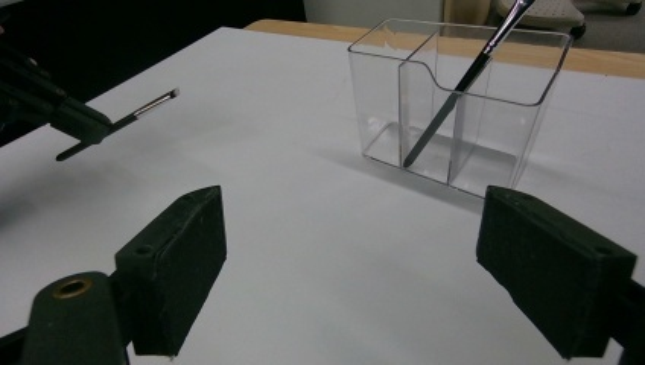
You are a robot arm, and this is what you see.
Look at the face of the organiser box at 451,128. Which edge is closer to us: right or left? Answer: The right edge.
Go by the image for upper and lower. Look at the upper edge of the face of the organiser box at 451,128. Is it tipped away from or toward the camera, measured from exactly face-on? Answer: Toward the camera.
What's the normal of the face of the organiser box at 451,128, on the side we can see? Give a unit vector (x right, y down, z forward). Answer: [-0.61, 0.65, -0.46]
